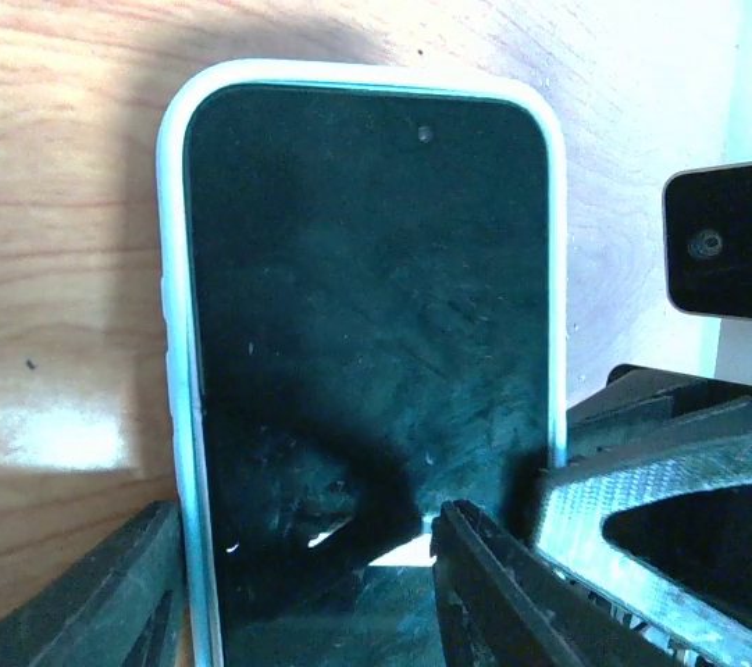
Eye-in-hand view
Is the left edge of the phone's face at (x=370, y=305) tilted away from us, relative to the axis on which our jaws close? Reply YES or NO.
NO

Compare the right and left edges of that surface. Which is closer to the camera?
The left edge.

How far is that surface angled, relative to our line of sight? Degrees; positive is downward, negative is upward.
3

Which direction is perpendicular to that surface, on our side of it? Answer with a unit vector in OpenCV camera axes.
(0.45, 0.10, -0.89)

